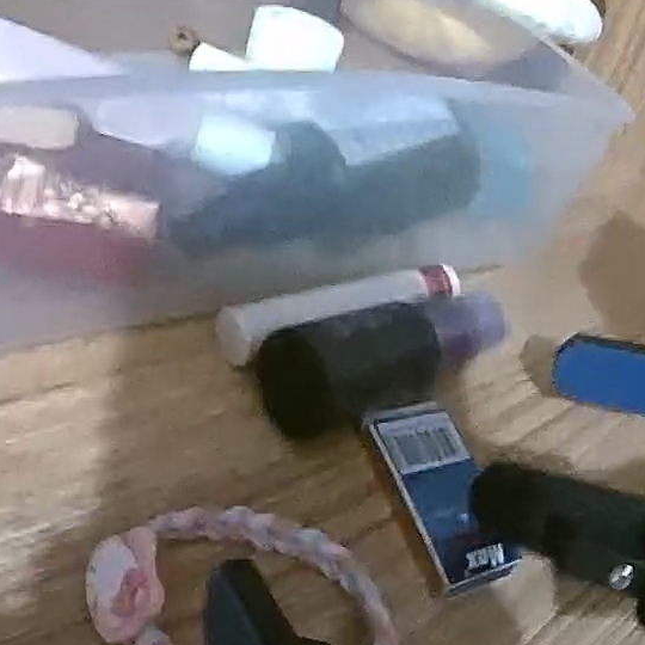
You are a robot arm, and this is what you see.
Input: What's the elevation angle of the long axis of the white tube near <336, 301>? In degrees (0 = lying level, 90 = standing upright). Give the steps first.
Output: Ends: right <457, 273>; left <214, 329>
Axis, left to right (right, down, forward): x=0.78, y=-0.19, z=0.60
Up: x=0.36, y=-0.68, z=-0.64
Result: 2 degrees
